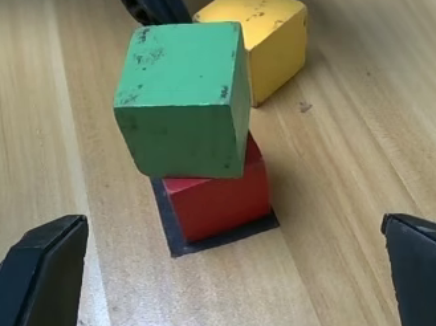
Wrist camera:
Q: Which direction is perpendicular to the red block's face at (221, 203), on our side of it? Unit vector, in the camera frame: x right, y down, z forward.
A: x=0.29, y=0.66, z=-0.69
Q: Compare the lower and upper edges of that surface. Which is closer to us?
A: Upper
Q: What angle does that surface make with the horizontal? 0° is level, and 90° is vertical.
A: 84 degrees
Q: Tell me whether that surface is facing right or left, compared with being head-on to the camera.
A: Right
